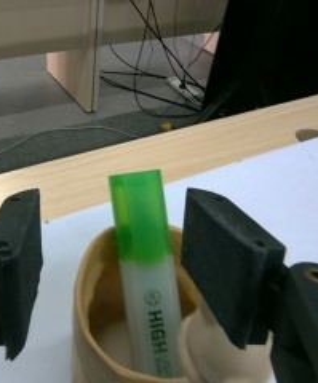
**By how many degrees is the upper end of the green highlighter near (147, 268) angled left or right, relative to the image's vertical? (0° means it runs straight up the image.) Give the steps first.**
Ends: upper (136, 171); lower (159, 377)
Result: 6° left.

